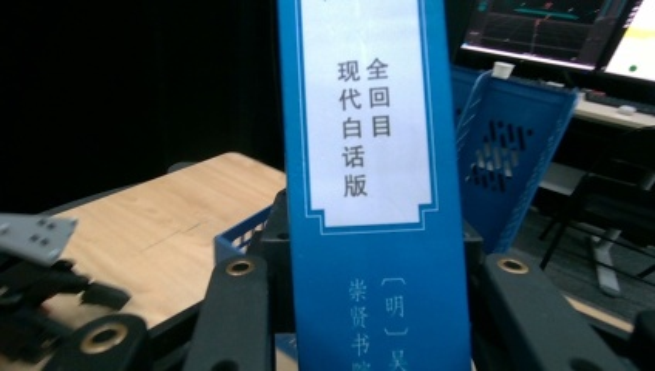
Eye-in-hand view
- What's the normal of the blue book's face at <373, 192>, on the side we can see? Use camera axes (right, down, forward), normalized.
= [-0.06, -0.02, -1.00]
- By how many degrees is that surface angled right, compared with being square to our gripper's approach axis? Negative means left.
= -4
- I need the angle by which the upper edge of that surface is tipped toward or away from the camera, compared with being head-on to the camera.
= 0°.
